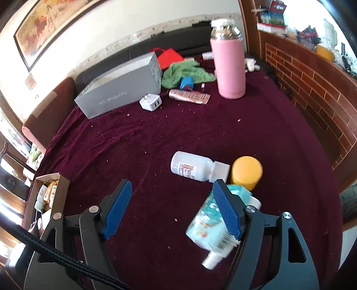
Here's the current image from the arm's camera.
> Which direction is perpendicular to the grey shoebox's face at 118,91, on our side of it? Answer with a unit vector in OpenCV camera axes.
x=0.05, y=0.77, z=-0.64
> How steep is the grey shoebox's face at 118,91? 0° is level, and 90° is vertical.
89 degrees.
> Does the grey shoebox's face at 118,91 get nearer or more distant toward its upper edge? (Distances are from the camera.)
Nearer.
